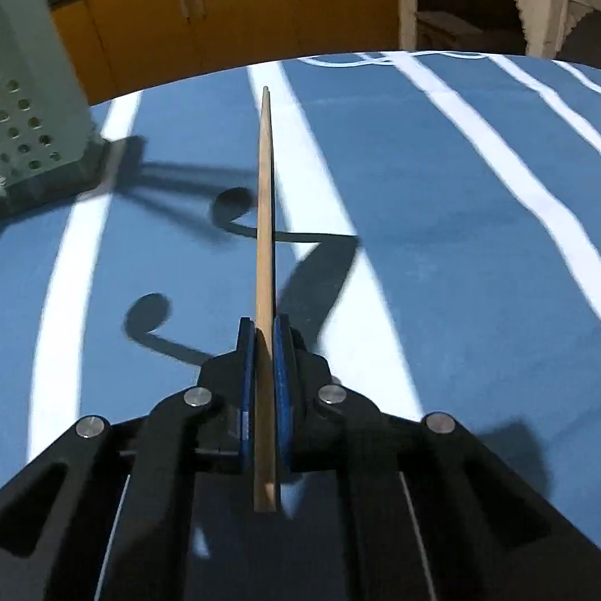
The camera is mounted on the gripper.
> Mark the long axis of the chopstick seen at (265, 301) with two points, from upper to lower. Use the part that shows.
(265, 87) and (265, 512)
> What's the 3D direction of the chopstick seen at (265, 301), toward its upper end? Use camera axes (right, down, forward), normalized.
(-0.06, -0.84, 0.53)
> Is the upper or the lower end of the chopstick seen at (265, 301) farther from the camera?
The upper end
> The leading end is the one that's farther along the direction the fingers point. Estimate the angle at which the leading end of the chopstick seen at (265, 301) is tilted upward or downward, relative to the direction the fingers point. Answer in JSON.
{"direction": "up", "degrees": 33}
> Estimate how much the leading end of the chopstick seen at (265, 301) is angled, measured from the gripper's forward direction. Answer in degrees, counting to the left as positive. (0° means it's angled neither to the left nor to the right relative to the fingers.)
0
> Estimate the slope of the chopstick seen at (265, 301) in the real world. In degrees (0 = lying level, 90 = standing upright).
3 deg
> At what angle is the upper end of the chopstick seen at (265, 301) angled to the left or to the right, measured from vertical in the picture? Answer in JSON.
{"direction": "none", "degrees": 0}
